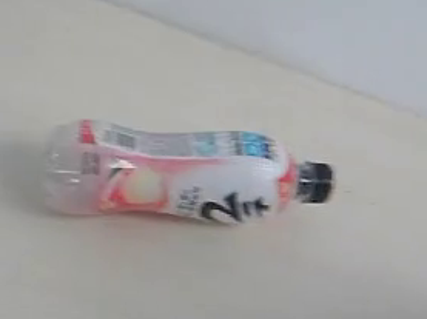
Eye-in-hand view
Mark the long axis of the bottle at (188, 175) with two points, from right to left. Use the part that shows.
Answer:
(333, 182) and (45, 168)
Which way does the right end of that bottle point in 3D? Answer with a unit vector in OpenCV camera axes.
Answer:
x=0.97, y=0.05, z=0.22
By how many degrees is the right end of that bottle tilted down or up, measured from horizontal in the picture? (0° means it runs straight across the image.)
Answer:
3 degrees down
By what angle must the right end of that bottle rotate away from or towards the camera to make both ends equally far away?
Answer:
turn it 11 degrees towards the camera
